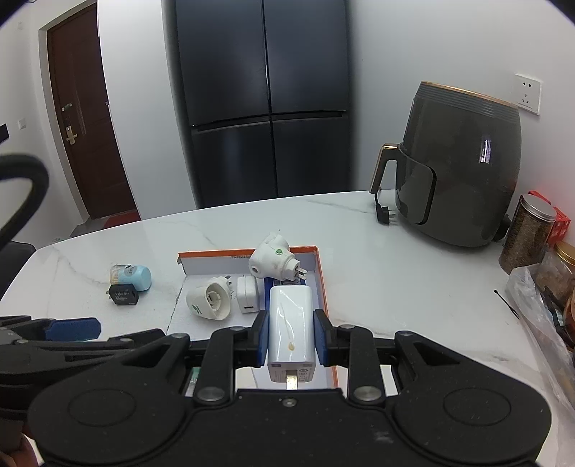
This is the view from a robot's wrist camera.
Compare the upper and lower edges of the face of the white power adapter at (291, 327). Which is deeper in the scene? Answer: the upper edge
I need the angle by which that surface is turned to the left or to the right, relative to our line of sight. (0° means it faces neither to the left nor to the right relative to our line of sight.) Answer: 2° to the right
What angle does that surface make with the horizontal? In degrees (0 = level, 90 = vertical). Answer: 5°
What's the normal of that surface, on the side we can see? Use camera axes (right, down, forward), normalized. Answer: [0.02, -0.83, -0.56]
